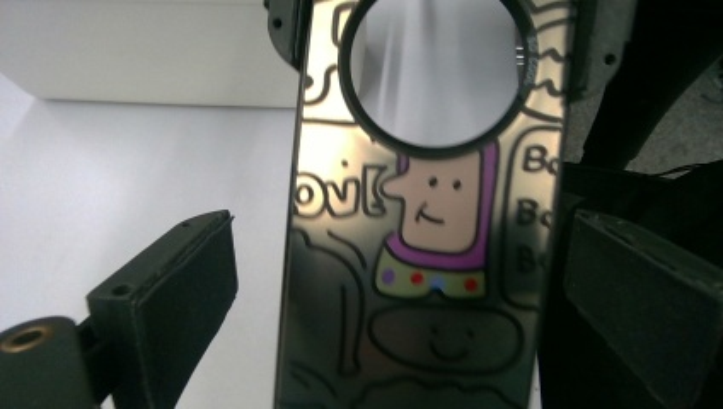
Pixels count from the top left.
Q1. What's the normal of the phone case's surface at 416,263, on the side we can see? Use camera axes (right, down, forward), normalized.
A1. [-0.08, 0.08, -0.99]

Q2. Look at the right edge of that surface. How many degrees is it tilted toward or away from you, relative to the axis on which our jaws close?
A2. toward by 5 deg

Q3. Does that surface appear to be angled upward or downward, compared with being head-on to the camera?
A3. down

